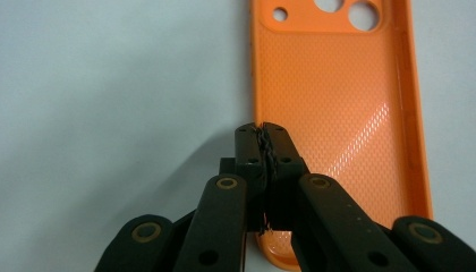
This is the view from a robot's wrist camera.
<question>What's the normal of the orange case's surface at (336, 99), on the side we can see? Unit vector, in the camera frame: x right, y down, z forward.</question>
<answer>x=0.07, y=-0.12, z=-0.99</answer>
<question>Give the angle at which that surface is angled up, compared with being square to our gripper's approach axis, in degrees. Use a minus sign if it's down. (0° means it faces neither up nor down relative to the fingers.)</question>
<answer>24</answer>
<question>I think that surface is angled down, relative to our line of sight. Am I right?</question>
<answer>no</answer>
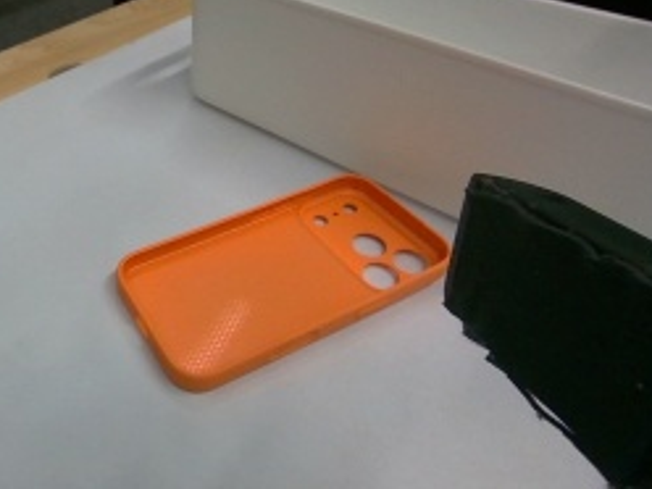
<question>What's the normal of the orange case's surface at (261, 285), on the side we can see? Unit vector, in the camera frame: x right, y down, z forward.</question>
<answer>x=0.22, y=-0.69, z=-0.69</answer>
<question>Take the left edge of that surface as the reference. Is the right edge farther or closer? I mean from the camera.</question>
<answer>farther</answer>
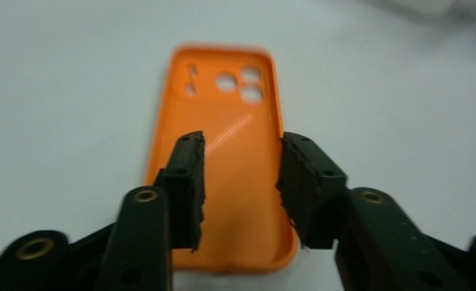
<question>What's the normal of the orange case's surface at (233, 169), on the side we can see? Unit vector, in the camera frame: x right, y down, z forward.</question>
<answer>x=0.13, y=-0.57, z=-0.81</answer>
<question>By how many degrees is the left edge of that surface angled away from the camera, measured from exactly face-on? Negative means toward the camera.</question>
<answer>-8</answer>
